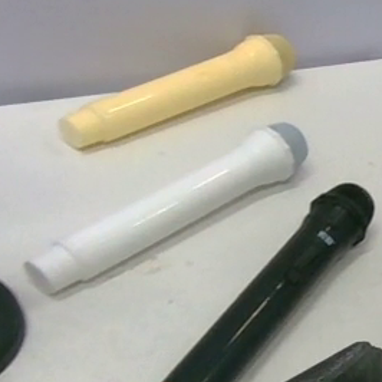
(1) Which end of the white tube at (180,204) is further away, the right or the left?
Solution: right
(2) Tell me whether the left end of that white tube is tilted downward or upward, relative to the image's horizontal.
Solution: down
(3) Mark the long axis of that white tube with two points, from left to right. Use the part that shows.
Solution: (35,282) and (303,137)
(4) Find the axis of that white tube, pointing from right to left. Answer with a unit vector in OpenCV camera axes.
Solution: [-0.75, 0.46, -0.47]
